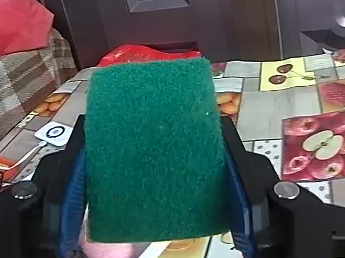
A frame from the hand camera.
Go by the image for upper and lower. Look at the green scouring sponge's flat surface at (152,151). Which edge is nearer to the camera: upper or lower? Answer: the lower edge
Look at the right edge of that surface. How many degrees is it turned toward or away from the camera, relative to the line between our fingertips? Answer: 6° toward the camera
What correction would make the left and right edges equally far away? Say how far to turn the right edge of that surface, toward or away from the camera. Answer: turn it 6° away from the camera
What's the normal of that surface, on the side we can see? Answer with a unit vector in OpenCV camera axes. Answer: [-0.05, -0.33, -0.94]
